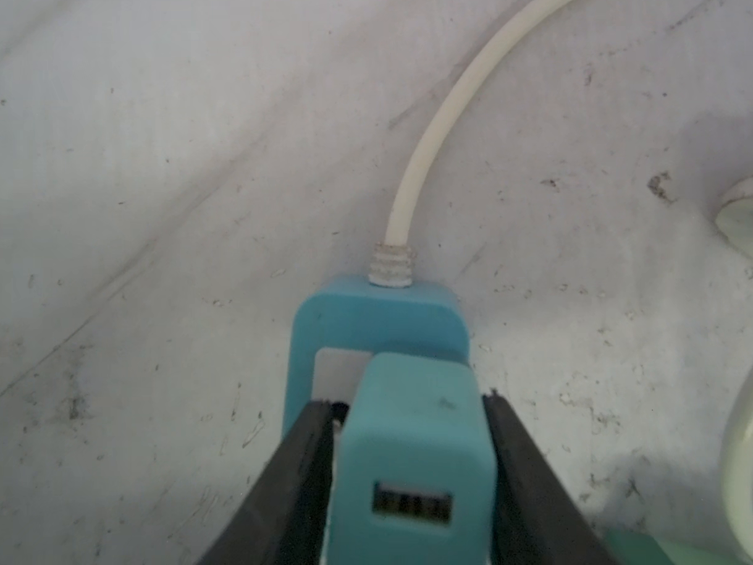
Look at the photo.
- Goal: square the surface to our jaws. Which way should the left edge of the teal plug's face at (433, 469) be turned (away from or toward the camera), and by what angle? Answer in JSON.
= {"turn": "toward", "degrees": 4}
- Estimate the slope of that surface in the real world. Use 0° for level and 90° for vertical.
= 2°
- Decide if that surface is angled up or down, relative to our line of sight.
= down
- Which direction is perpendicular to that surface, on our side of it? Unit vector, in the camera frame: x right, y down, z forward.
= [-0.11, 0.16, -0.98]
